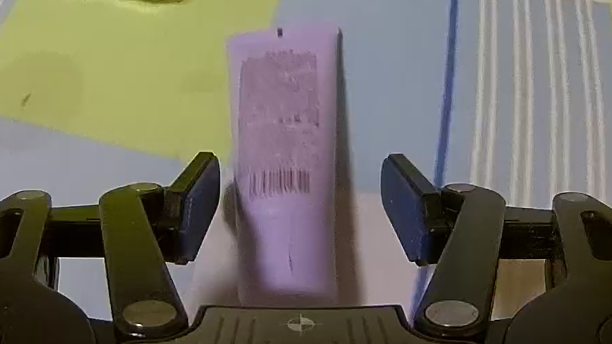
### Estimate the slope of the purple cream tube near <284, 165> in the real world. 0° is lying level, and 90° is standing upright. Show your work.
Ends: upper <282, 24>; lower <286, 306>
Axis, lower to upper (right, down, forward): [-0.03, -0.95, 0.30]
Up: [-0.12, -0.32, -0.94]
Result: 1 degree.

